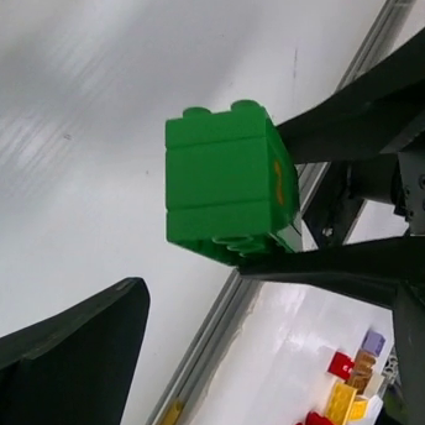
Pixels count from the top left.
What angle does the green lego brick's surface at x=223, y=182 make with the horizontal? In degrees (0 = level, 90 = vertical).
73 deg.
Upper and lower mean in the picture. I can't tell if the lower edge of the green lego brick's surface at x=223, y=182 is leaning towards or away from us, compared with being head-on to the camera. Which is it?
Towards.
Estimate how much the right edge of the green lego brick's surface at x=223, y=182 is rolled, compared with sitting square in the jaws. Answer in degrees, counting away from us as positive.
-11
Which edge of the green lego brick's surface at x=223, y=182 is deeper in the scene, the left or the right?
Left.
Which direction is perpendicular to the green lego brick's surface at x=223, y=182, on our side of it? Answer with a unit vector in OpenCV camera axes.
x=-0.33, y=-0.21, z=-0.92
